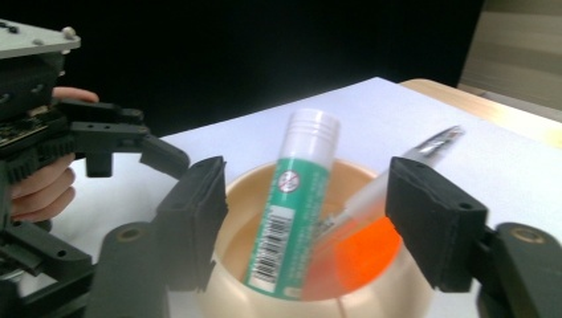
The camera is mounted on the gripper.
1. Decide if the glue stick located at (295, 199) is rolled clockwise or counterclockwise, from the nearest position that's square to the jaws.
CW.
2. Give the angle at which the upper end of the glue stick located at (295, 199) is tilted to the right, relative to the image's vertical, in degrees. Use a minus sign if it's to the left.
16
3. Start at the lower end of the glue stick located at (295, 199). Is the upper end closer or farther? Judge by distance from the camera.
Farther.
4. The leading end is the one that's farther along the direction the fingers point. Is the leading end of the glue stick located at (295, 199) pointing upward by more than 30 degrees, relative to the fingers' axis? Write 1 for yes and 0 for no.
1
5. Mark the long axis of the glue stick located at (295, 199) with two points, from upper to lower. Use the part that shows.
(319, 110) and (268, 294)
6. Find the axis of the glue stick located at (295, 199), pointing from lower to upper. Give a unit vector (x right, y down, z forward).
(0.28, -0.90, 0.32)
